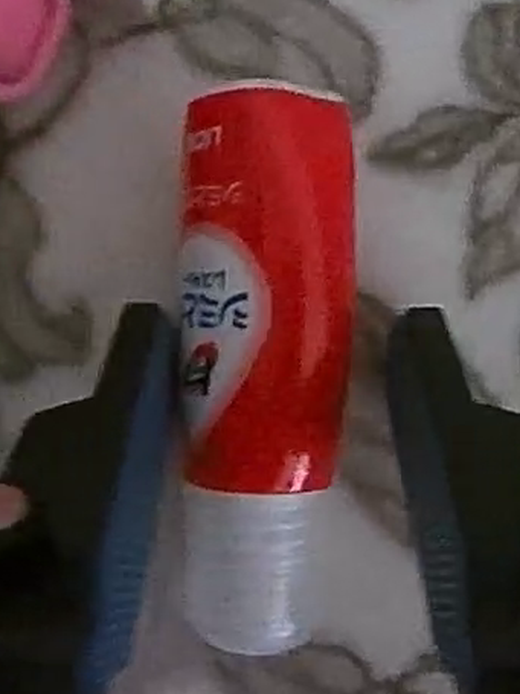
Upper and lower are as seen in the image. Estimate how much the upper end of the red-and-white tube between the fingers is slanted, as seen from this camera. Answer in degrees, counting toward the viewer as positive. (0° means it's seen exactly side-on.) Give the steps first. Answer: Ends: upper (x=274, y=83); lower (x=250, y=653)
Axis, lower to upper (right, down, forward): [0.04, -0.98, -0.17]
Result: 12
